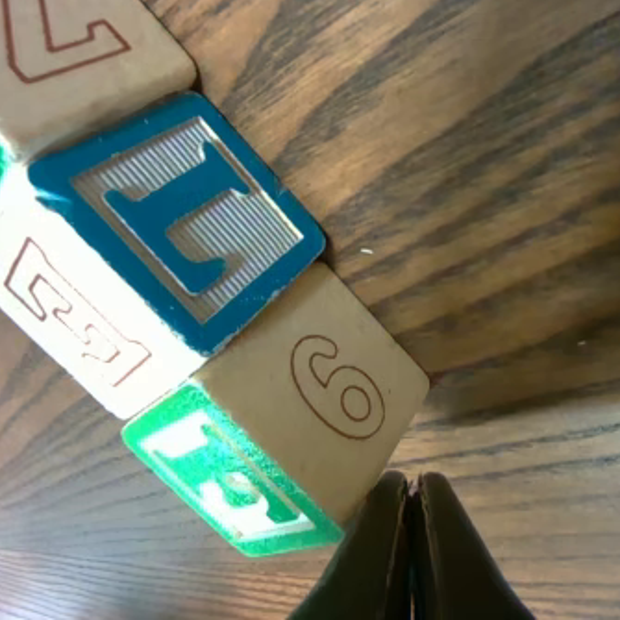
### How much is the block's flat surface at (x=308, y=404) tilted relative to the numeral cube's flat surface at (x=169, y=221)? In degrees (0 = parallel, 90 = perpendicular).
2°

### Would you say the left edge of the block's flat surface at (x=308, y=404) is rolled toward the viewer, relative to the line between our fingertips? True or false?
True

